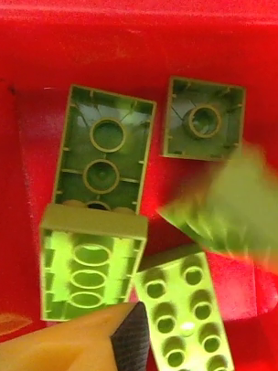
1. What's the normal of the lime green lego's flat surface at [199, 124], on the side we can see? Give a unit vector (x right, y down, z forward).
(0.01, 0.18, -0.98)
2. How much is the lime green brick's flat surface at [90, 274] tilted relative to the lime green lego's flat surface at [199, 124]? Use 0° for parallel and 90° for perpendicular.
28°
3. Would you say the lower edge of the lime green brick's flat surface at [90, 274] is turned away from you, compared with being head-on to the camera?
yes
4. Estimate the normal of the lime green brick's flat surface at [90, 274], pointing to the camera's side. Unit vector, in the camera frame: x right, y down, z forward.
(-0.06, 0.61, -0.79)
